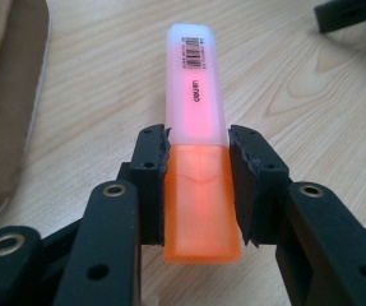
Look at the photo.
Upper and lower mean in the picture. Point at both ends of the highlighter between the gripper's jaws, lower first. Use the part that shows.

(201, 263) and (191, 23)

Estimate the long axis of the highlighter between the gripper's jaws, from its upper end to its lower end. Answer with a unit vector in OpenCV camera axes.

[0.01, 0.88, -0.47]

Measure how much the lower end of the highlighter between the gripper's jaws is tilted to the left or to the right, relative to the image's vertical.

2 degrees to the right.

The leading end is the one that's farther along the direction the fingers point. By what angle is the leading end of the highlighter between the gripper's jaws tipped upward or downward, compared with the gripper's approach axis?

45 degrees upward.

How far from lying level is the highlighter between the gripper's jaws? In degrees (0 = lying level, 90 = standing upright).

7 degrees.

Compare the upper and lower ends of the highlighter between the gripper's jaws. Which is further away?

The upper end.

